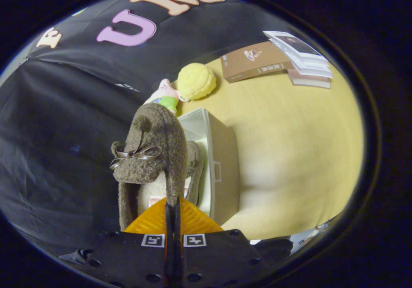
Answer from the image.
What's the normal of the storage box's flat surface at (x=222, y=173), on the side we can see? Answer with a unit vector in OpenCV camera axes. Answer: x=0.87, y=-0.21, z=-0.45
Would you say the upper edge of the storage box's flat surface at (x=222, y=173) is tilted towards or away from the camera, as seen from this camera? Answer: away
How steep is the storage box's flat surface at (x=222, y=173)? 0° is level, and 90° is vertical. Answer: 88°
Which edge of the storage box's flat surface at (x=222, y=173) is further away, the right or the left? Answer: right
